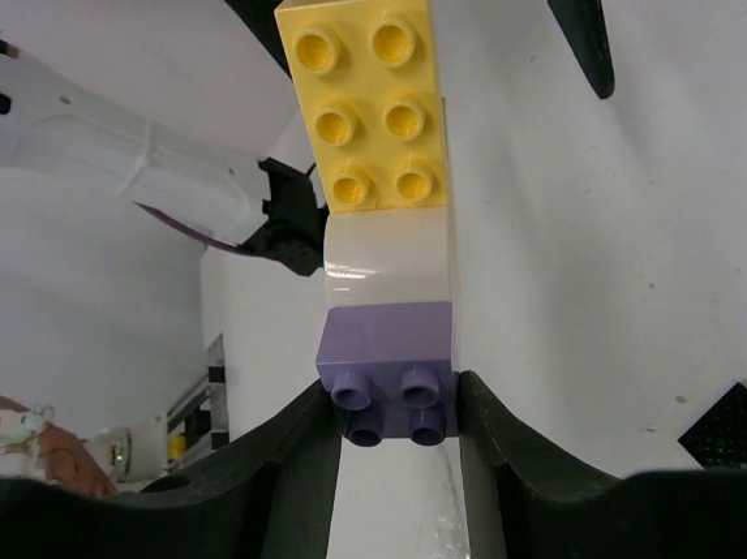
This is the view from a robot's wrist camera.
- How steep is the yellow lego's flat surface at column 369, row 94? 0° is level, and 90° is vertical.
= 65 degrees
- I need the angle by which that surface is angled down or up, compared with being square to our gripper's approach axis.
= 10 degrees up
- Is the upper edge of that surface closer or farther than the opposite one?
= closer
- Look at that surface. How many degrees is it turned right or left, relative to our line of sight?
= 6 degrees left
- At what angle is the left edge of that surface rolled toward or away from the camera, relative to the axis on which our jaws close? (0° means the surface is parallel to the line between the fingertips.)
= 2 degrees away from the camera
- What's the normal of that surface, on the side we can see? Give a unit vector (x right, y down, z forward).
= [-0.09, 0.59, -0.80]
